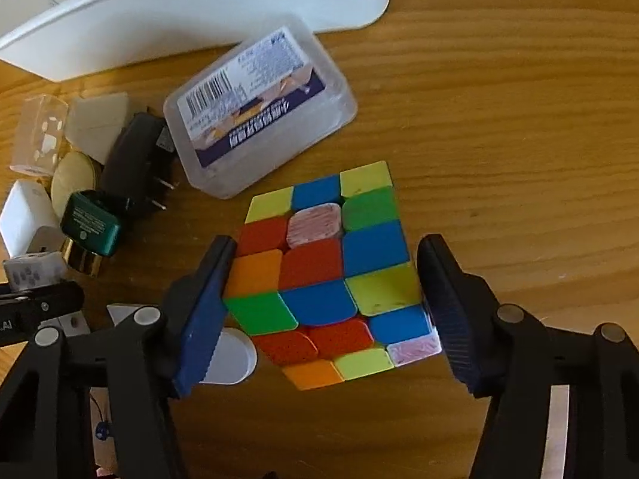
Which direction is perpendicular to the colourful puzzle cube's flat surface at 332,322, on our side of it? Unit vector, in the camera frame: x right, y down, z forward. x=-0.03, y=0.57, z=-0.82
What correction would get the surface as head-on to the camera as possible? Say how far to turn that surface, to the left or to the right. 0 degrees
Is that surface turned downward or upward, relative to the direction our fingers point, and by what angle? down by 5 degrees
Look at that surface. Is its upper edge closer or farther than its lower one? closer
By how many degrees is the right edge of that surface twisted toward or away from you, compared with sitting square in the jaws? toward by 1 degree
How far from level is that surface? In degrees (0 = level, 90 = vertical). 38 degrees
